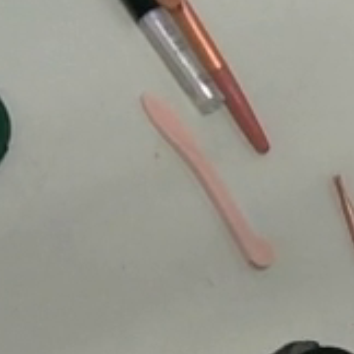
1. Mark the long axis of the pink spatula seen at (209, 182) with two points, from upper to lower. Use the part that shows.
(148, 92) and (267, 268)
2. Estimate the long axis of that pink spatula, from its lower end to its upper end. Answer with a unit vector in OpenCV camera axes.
[-0.53, -0.84, 0.13]
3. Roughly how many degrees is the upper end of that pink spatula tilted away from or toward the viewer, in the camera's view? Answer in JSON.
{"direction": "away", "degrees": 6}
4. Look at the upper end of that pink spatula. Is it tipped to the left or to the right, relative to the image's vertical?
left
